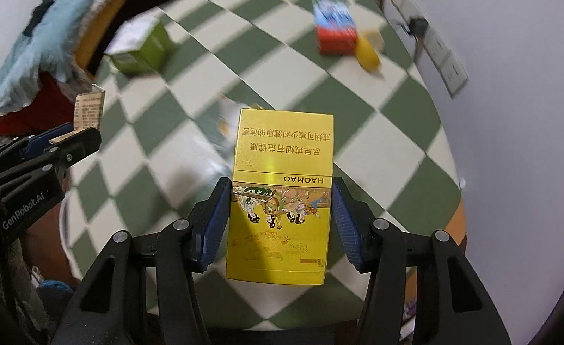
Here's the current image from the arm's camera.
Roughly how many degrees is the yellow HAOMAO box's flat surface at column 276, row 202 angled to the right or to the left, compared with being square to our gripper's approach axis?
Left by 2°.
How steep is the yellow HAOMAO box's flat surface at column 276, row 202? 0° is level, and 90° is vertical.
7°.
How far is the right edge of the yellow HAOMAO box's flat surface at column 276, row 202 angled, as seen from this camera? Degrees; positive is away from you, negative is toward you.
-2
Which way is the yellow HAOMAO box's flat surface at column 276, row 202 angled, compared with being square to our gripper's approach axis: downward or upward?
Up.
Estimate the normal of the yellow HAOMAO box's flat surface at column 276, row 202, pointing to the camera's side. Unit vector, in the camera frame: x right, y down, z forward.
x=-0.01, y=-0.15, z=-0.99
